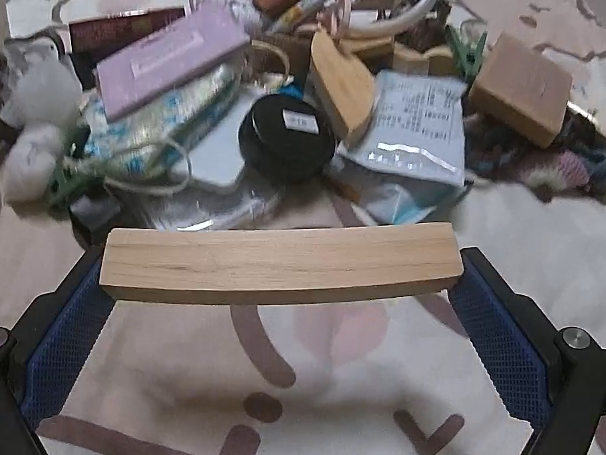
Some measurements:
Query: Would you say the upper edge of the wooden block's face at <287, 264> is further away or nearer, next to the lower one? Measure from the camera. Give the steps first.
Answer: Normal (right, down, forward): (0.07, -0.46, -0.88)
Result: further away
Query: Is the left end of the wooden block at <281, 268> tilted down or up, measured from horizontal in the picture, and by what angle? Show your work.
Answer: Ends: left <100, 262>; right <461, 256>
Result: down by 1 deg
